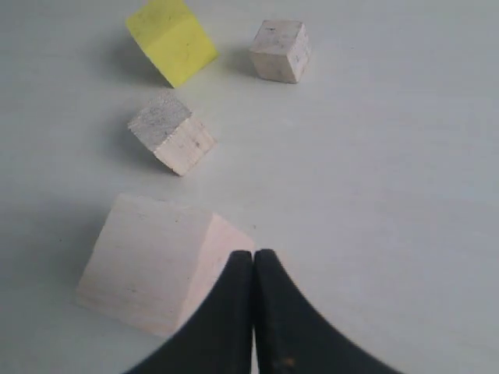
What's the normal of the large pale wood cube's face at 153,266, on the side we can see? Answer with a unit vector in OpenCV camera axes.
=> [-0.32, -0.35, -0.88]
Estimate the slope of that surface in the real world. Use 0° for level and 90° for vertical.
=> 3 deg
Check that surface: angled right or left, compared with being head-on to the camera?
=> left
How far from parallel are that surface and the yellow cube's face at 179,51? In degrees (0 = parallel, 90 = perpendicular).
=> 87 deg
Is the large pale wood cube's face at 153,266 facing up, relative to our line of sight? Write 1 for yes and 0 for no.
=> 1
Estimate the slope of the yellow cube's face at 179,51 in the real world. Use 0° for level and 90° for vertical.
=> 90 deg
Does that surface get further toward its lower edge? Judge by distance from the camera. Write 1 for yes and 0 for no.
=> 1
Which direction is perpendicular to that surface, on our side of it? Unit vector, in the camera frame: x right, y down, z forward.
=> [0.50, 0.69, -0.52]
